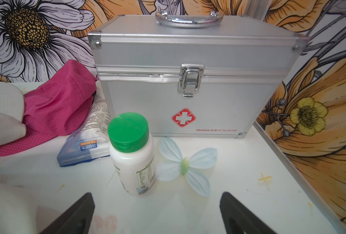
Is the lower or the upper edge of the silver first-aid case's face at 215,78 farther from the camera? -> lower
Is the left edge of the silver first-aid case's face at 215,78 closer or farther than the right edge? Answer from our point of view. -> closer
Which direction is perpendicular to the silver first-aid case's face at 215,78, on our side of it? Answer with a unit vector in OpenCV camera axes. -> [0.08, 0.65, -0.76]
